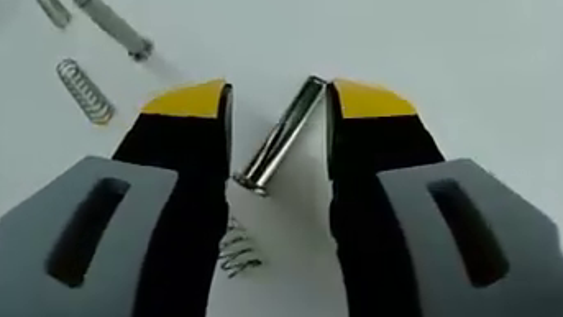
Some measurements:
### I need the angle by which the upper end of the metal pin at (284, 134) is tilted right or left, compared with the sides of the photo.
Right by 34°.

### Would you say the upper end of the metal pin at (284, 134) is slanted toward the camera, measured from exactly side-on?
No.

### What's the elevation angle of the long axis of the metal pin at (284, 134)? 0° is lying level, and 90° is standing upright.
6°.

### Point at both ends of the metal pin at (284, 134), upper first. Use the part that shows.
(320, 78) and (246, 188)

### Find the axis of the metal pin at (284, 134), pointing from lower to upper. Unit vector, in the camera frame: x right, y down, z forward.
(0.53, -0.84, 0.11)

